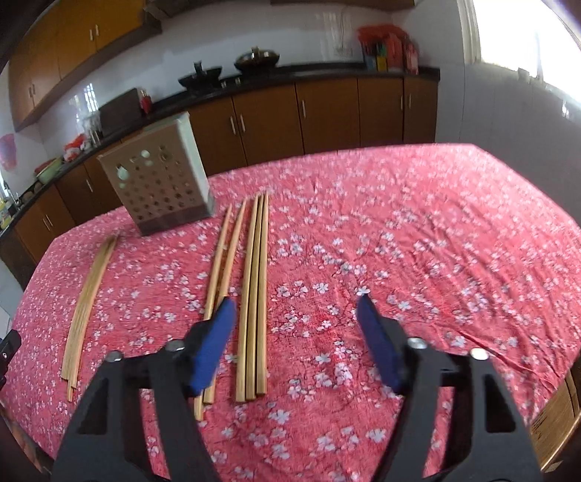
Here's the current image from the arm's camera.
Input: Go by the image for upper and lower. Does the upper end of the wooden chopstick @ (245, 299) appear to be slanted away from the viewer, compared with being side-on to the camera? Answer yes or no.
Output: yes
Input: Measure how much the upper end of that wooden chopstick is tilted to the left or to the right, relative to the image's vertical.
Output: to the right by 4°
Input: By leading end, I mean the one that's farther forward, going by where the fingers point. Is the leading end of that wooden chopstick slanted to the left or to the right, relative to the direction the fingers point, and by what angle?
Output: to the left by 5°
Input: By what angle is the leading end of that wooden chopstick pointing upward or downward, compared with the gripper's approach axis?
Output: upward by 27°
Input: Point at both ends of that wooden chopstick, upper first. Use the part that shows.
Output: (256, 196) and (240, 402)
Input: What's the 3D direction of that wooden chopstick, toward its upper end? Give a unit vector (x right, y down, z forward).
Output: (-0.05, -0.67, 0.74)
